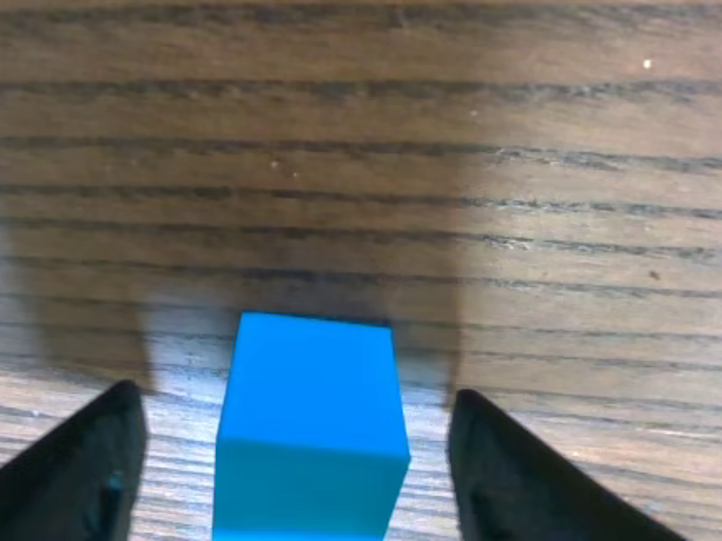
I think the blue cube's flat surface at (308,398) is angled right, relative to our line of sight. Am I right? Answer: Yes.
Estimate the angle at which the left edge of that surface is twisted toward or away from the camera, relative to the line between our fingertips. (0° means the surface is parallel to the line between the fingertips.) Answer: 6 degrees toward.
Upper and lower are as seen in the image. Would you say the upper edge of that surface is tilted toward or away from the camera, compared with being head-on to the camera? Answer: Away.
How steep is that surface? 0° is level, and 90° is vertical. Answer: 86 degrees.
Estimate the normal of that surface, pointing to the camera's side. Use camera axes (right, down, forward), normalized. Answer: x=0.19, y=-0.79, z=-0.58
